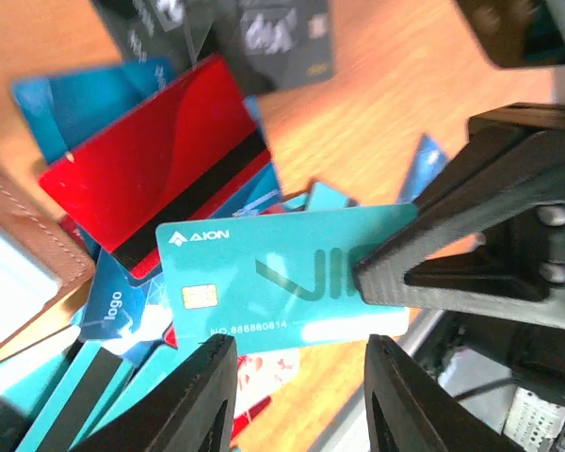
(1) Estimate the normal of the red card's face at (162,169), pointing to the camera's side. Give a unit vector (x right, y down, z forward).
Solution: [0.62, 0.19, -0.76]
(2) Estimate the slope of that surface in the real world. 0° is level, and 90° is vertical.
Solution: 4°
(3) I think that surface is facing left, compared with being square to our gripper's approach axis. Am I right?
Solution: no
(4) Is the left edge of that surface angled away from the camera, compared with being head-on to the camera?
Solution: no
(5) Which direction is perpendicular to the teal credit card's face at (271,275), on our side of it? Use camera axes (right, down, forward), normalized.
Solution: [0.18, 0.30, -0.94]
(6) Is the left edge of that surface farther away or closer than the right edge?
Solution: closer
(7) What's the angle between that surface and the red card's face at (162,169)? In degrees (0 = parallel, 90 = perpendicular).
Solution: 28°
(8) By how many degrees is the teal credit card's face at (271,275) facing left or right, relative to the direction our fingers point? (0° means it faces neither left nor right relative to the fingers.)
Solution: 14° right
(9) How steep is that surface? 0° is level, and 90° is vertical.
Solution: 29°
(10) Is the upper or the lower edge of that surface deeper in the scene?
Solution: lower
